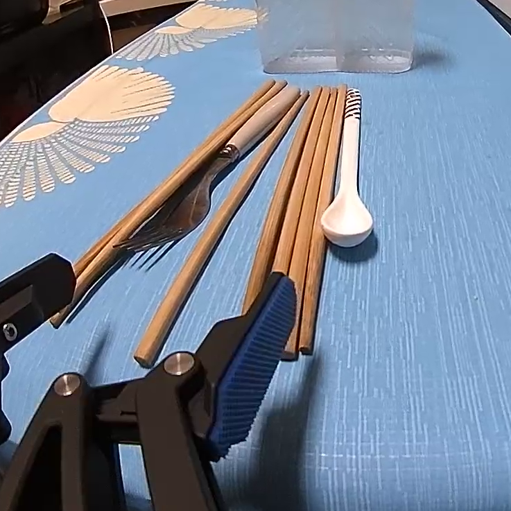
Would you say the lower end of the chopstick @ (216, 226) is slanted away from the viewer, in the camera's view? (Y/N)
N
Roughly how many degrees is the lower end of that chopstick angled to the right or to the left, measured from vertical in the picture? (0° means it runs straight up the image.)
to the left by 31°
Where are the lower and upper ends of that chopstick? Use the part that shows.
(141, 365) and (306, 93)
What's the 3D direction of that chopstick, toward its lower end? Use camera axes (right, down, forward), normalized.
(-0.33, 0.68, -0.65)
